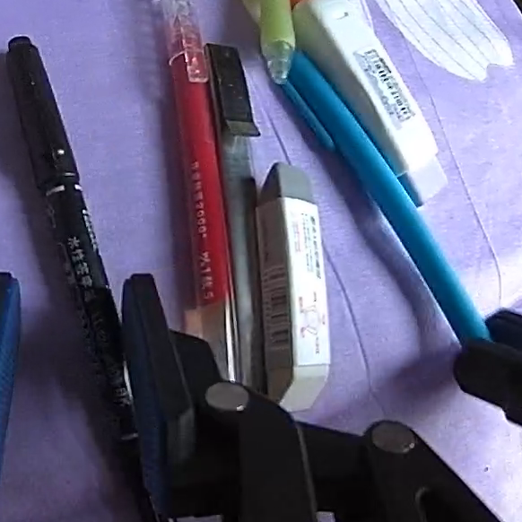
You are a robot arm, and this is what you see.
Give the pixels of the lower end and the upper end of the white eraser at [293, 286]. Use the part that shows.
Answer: [294, 410] and [283, 162]
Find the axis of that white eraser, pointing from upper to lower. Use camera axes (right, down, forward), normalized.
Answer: x=0.06, y=0.97, z=-0.22
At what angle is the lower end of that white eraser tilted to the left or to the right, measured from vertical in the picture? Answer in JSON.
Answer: {"direction": "right", "degrees": 3}
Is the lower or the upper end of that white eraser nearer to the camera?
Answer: Lower.
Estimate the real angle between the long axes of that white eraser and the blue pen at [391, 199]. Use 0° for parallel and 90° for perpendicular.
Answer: 31°.
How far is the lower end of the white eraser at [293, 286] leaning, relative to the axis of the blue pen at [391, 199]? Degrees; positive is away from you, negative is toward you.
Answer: -11
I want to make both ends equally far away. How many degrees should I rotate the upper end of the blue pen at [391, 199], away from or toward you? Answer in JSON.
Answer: {"turn": "none", "degrees": 0}
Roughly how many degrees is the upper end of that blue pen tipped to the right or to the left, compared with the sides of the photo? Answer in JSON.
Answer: {"direction": "left", "degrees": 34}
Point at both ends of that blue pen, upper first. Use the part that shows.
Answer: [285, 59] and [481, 347]
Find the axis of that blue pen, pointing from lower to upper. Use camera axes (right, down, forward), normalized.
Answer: x=-0.55, y=-0.83, z=0.05
